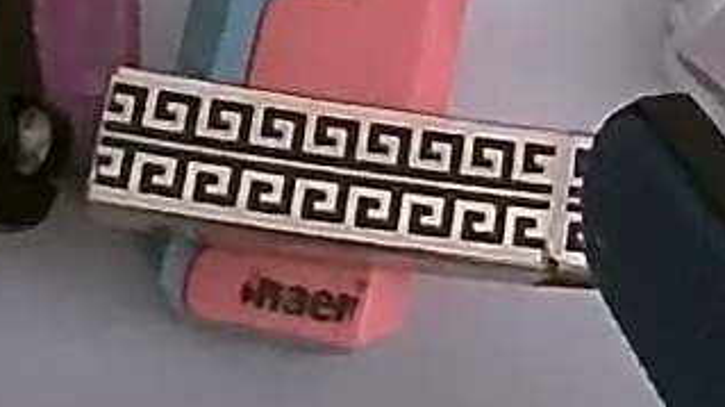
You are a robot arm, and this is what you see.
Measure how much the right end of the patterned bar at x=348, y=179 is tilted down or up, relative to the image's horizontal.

down by 11 degrees

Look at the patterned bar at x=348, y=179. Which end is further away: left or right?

right

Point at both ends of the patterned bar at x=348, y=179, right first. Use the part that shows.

x=602, y=221 and x=94, y=127

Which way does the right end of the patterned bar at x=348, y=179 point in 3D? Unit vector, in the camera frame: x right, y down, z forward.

x=0.96, y=0.20, z=0.19

